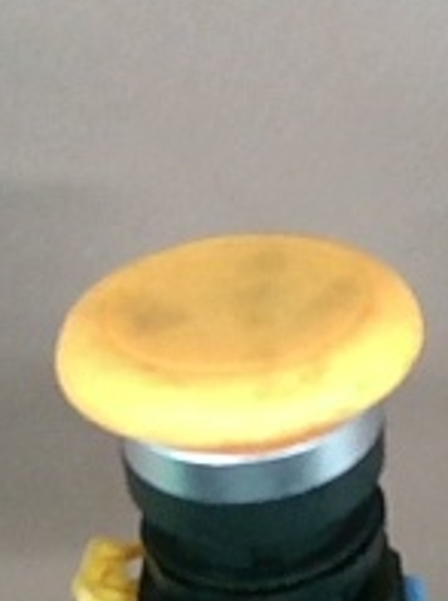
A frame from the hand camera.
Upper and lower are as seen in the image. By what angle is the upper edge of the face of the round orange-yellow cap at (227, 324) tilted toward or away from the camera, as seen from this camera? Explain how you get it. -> Normal (right, down, forward): (-0.13, -0.85, -0.52)
Result: 57 deg away
